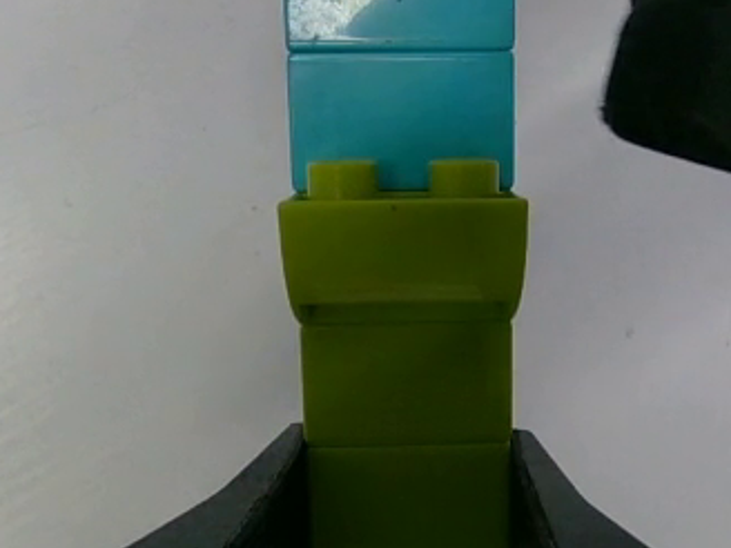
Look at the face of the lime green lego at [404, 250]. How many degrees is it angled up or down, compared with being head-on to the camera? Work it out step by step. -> Normal (right, down, forward): x=0.04, y=0.31, z=-0.95
Result: Down by 16 degrees
